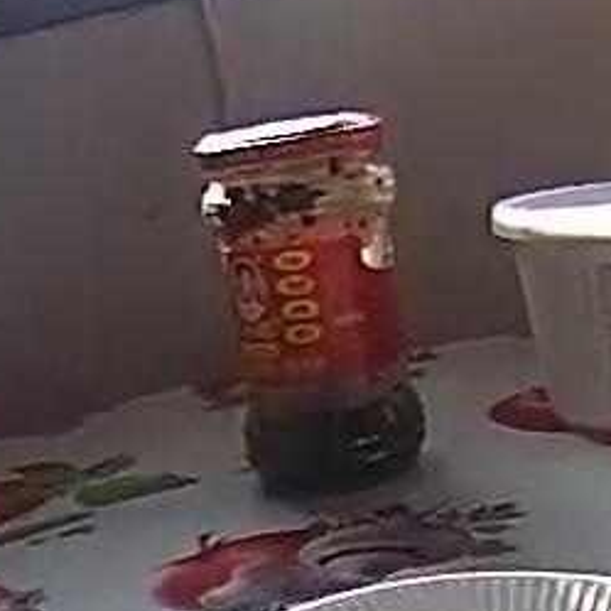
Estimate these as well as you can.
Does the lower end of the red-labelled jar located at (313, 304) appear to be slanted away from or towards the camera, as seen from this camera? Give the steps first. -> Ends: lower (341, 491); upper (285, 118)
Axis, upper to lower (right, down, forward): x=0.15, y=0.97, z=0.19
Result: away from the camera
